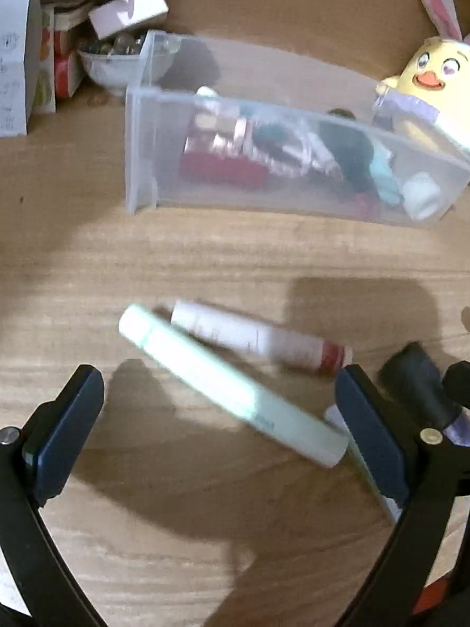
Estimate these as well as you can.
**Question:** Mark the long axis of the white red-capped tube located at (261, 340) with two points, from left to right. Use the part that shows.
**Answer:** (171, 313) and (350, 364)

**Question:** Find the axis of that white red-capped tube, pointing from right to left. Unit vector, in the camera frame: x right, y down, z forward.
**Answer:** [-0.96, -0.28, -0.01]

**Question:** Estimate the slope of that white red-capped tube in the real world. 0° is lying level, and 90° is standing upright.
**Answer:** 3 degrees

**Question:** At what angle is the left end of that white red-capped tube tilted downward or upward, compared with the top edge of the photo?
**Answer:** 16 degrees up

